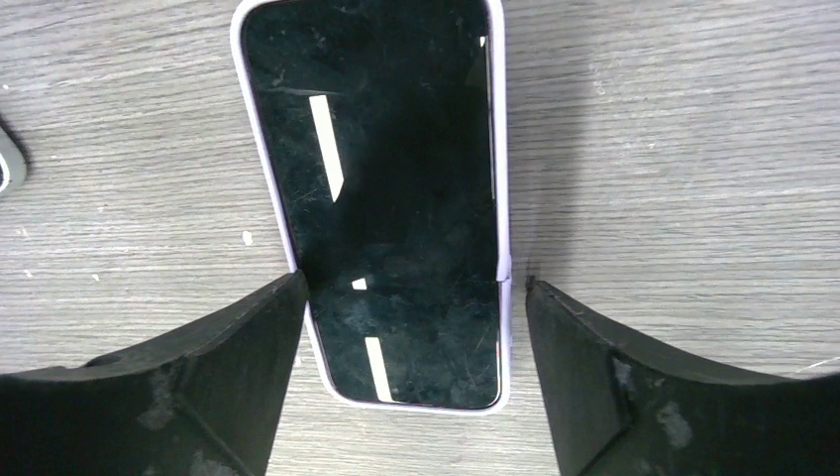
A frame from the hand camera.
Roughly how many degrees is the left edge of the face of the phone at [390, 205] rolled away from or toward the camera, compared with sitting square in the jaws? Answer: 9 degrees away from the camera.
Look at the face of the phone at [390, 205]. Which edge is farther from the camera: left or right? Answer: The left edge.
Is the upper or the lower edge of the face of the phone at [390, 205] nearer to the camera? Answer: The upper edge.
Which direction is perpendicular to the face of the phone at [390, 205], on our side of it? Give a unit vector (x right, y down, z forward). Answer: (-0.16, 0.43, -0.89)
